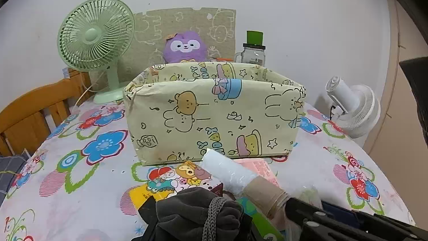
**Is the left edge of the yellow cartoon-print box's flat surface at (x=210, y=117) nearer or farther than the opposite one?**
Nearer.

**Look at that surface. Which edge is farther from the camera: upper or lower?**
Lower.

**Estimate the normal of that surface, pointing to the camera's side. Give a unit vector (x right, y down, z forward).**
x=0.17, y=0.46, z=-0.87

